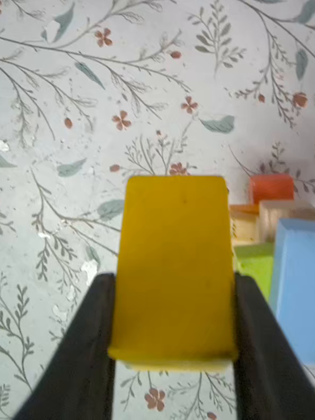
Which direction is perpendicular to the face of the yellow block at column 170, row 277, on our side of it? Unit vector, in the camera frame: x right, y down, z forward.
[-0.06, -0.42, -0.91]

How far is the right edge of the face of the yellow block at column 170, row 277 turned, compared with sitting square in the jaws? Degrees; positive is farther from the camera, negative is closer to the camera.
-2

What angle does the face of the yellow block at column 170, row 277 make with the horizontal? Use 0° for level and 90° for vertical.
44°

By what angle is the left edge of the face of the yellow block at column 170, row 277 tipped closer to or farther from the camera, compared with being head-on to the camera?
Farther from the camera by 2°

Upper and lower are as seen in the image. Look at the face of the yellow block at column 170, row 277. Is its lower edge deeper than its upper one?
No

